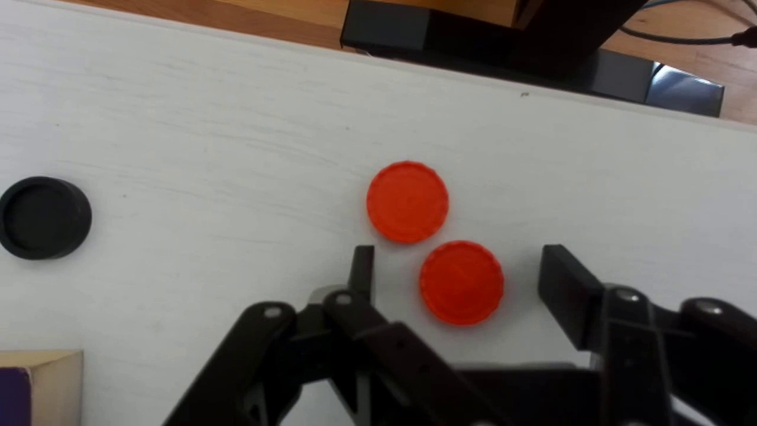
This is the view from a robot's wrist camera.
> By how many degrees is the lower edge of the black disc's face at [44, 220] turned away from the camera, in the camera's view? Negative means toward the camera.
-5
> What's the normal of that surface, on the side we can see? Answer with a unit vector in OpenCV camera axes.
(0.01, -0.08, -1.00)
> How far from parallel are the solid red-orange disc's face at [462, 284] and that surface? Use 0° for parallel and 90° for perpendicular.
4°
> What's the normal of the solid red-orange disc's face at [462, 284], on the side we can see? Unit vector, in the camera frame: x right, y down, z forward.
(0.02, -0.15, -0.99)
